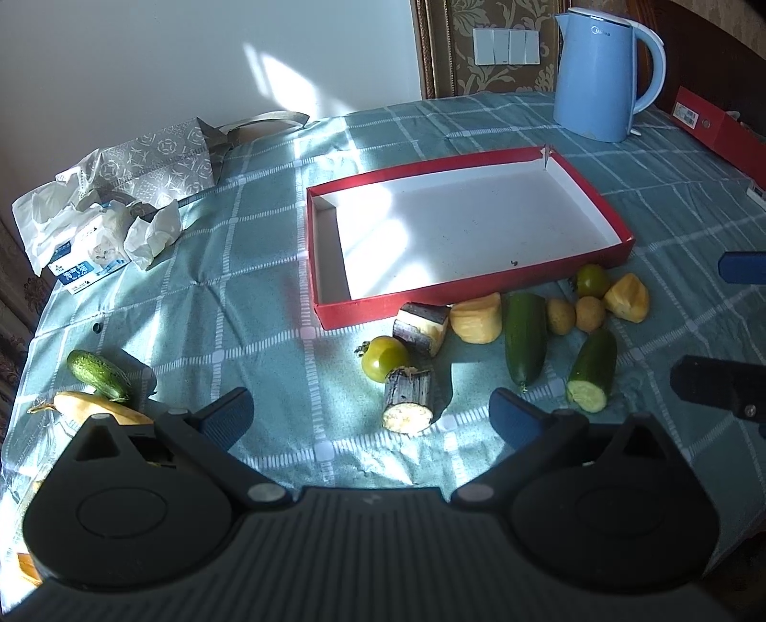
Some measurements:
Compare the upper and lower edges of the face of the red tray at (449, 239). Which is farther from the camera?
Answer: upper
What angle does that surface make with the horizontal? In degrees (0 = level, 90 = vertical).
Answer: 1 deg
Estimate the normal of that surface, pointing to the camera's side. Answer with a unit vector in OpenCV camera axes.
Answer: [-0.11, -0.59, -0.80]
